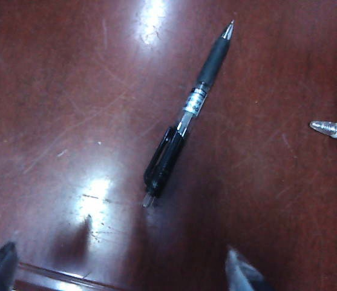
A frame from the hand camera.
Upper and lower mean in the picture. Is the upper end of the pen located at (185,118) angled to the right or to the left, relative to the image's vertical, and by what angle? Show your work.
Ends: upper (234,20); lower (142,205)
Result: Right by 27 degrees.
